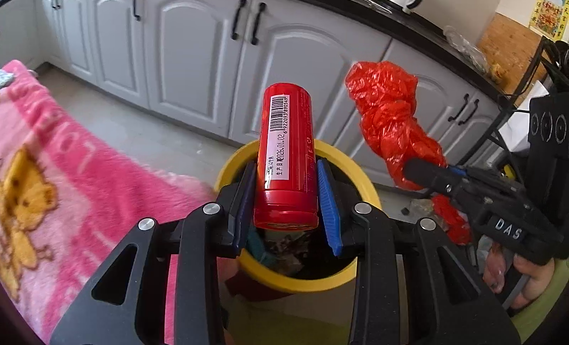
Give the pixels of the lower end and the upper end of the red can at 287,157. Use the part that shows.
288,230 and 285,83
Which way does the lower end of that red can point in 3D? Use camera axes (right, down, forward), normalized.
(0.01, 0.92, -0.39)
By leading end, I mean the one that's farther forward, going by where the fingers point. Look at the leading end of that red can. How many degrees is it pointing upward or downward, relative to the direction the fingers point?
upward by 37°
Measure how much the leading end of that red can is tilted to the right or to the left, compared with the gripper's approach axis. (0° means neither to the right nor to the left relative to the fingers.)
to the left by 1°
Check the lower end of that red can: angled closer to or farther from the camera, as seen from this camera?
closer to the camera
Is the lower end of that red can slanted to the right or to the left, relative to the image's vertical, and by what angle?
to the right by 1°
